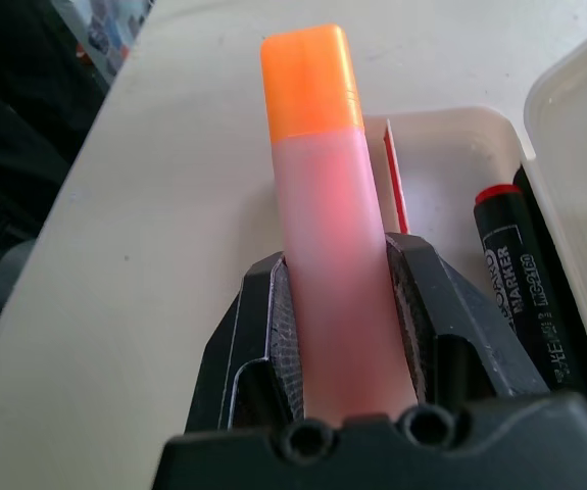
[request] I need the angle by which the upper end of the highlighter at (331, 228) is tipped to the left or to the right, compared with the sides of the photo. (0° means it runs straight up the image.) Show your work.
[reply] Ends: upper (301, 30); lower (359, 422)
Result: left by 8°
